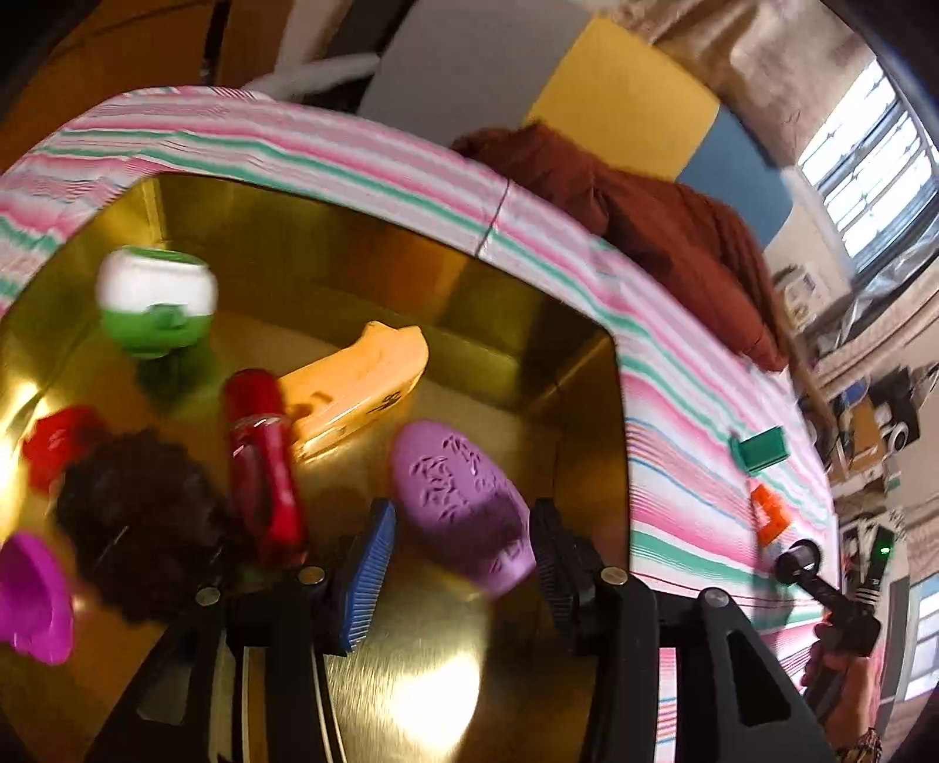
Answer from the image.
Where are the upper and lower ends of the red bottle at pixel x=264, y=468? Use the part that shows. x=254, y=368 and x=284, y=566
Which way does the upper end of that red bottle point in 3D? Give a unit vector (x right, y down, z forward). (-0.27, -0.91, 0.32)
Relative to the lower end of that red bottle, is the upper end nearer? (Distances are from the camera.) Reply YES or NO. NO
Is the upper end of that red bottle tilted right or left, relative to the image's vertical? left
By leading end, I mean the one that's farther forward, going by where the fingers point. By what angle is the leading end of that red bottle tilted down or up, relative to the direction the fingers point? up by 59°
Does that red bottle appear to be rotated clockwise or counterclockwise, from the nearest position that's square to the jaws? counterclockwise
